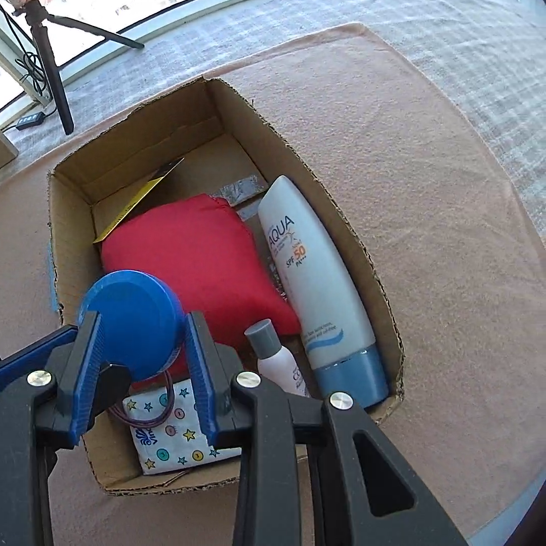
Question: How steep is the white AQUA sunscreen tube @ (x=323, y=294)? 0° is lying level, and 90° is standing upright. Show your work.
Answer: Ends: lower (x=361, y=411); upper (x=269, y=182)
Axis, upper to lower (right, down, forward): [0.36, 0.88, -0.31]
Up: [-0.10, -0.33, -0.94]
Result: 2°

